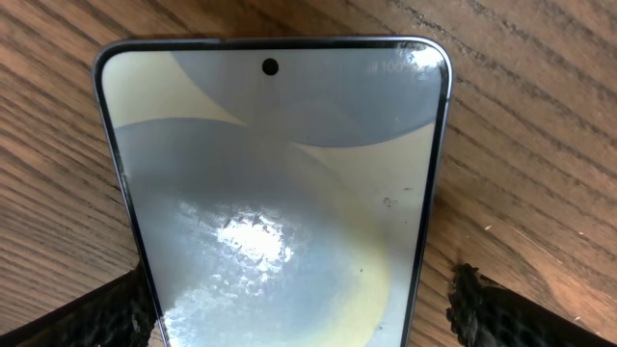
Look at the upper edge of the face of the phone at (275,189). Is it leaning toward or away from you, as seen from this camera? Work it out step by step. Normal (right, down, forward): [0.02, 0.37, -0.93]
Result: Toward.
